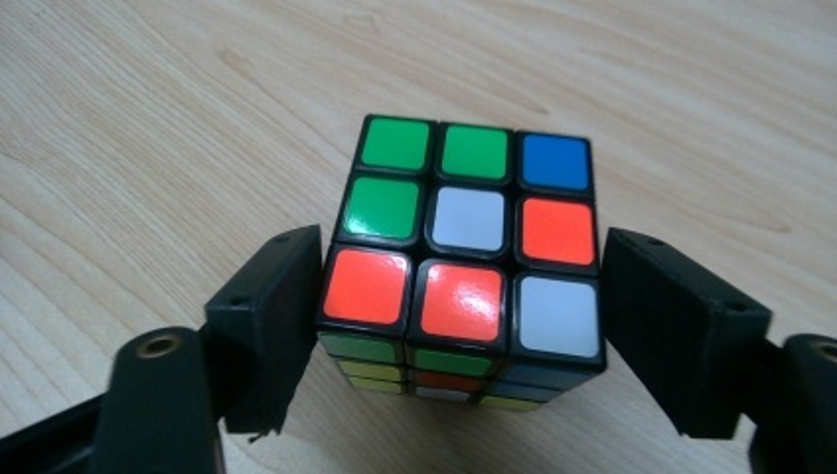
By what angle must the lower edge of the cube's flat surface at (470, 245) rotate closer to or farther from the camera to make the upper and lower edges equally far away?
Turn it farther from the camera by 27°
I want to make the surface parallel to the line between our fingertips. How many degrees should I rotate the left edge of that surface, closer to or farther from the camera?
0°
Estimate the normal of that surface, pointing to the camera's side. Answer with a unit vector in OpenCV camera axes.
x=0.00, y=-0.47, z=-0.88
